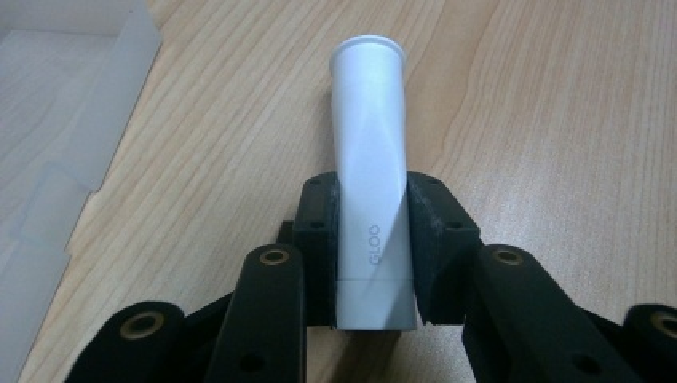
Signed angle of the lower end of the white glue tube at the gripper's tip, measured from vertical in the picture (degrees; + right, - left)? 2
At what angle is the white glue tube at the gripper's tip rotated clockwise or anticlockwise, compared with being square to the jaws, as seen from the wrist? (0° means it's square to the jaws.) 1 degree anticlockwise
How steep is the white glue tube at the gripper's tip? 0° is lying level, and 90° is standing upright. 6 degrees
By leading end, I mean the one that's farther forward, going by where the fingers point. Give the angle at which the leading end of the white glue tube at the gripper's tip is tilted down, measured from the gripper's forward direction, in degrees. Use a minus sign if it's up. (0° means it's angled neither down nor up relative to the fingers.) -55
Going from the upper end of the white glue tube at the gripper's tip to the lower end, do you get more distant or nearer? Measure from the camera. Nearer
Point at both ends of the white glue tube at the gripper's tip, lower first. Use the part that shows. (x=376, y=330) and (x=364, y=35)
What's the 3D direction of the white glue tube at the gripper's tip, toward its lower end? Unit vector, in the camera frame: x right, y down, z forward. x=0.01, y=0.95, z=-0.31
